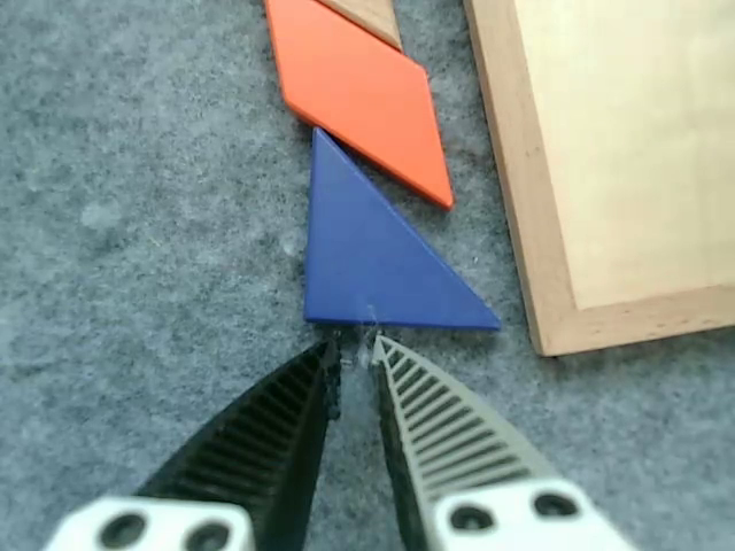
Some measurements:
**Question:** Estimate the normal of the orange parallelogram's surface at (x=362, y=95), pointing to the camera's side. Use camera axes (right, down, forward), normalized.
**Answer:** [-0.06, -0.04, -1.00]

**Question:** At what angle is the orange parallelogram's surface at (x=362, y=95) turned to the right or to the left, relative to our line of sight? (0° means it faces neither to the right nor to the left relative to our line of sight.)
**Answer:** To the left by 4 deg.

